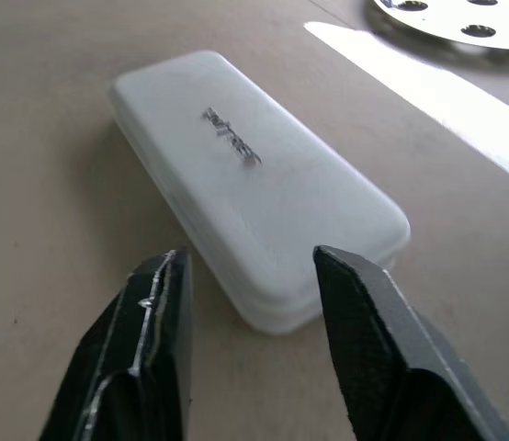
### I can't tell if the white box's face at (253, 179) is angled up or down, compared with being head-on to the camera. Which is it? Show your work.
Normal (right, down, forward): (0.02, -0.63, -0.77)
Result: Up.

